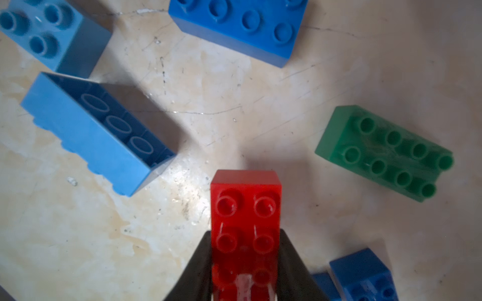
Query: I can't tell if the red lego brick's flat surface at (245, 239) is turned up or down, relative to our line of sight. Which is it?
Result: down
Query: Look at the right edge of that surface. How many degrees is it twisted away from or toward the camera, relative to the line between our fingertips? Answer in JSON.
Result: {"direction": "none", "degrees": 0}
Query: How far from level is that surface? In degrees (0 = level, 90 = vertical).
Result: 6°
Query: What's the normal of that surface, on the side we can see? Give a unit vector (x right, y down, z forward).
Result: [-0.01, 0.09, -1.00]
